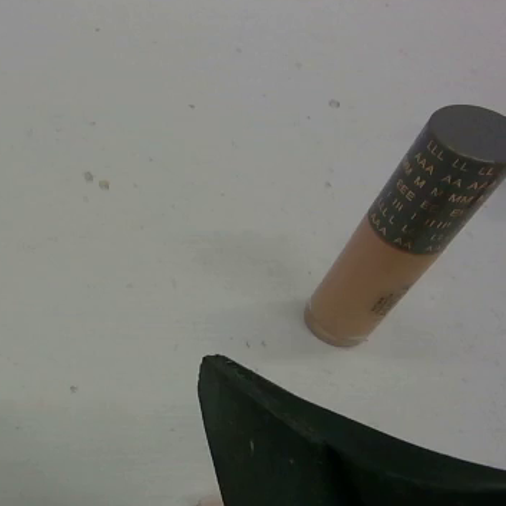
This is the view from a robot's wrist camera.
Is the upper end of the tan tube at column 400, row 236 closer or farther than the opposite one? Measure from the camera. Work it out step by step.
Ends: upper column 491, row 111; lower column 324, row 341
Axis, lower to upper (right, down, forward): [0.25, -0.64, -0.73]
Result: closer
